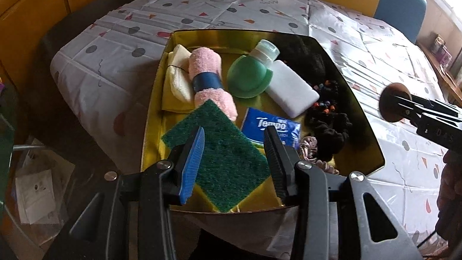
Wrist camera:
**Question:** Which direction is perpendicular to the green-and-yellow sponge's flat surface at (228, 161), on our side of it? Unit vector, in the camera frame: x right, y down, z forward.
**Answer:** x=0.02, y=-0.19, z=-0.98

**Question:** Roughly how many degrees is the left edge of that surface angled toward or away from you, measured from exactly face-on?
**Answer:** 0°

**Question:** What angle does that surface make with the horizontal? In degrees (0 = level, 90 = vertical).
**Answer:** 19°

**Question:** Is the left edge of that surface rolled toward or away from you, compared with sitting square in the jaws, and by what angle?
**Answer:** toward by 1°

